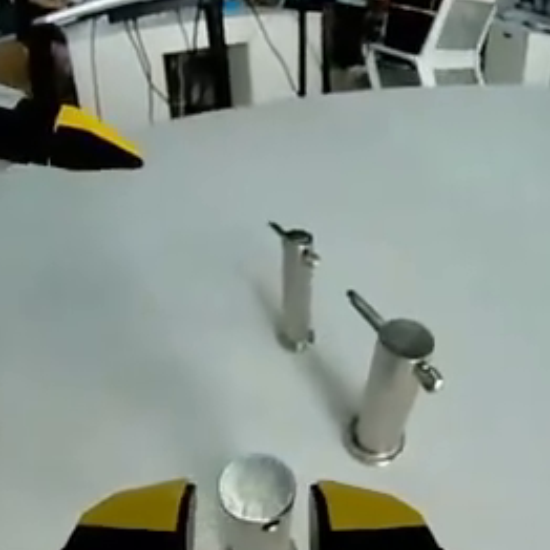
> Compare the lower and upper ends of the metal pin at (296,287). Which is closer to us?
upper
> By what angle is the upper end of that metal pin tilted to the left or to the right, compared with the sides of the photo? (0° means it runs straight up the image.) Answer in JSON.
{"direction": "right", "degrees": 2}
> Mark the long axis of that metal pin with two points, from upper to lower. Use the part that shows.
(298,223) and (293,351)
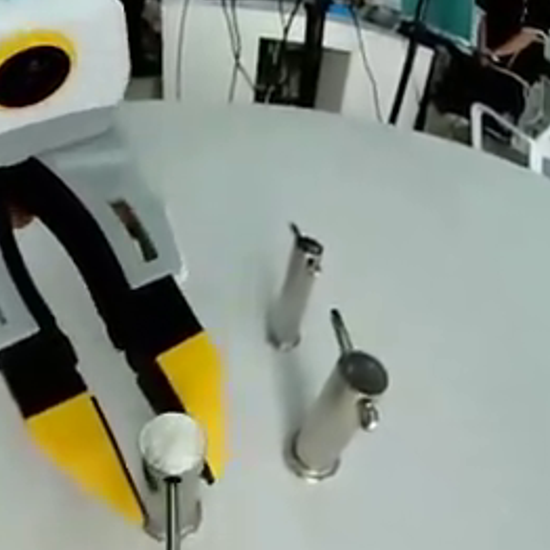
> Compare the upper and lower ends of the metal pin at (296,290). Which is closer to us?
upper
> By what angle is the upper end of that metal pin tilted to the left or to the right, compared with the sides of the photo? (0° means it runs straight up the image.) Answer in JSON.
{"direction": "right", "degrees": 18}
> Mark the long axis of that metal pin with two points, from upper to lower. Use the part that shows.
(313,231) and (277,348)
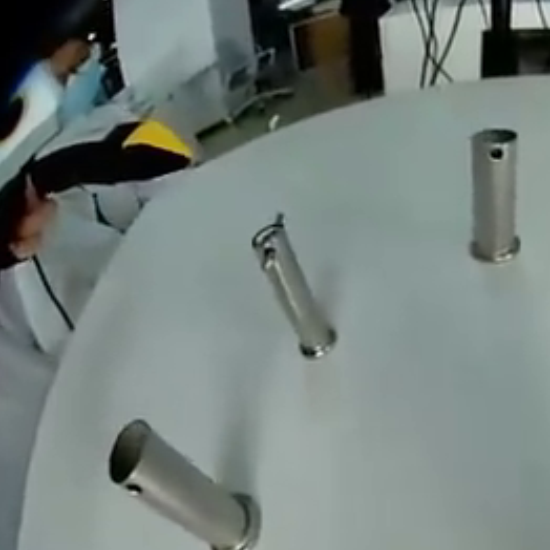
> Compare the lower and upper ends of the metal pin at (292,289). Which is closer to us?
upper
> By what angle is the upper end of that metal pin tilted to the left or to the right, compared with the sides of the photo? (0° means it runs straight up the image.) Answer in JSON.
{"direction": "left", "degrees": 26}
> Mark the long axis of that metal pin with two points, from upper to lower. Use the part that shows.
(263,224) and (325,353)
